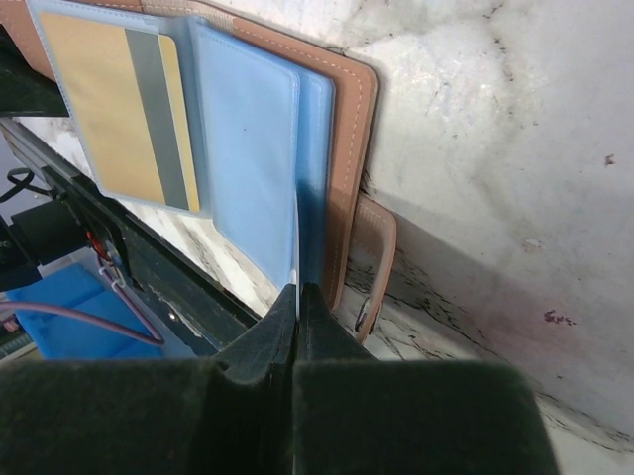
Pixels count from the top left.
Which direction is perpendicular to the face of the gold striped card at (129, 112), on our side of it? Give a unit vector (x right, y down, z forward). x=-0.24, y=0.68, z=-0.70
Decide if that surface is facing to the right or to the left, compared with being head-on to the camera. Left.
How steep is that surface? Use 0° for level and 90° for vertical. 29°.
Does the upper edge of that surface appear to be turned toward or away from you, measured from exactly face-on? Toward.
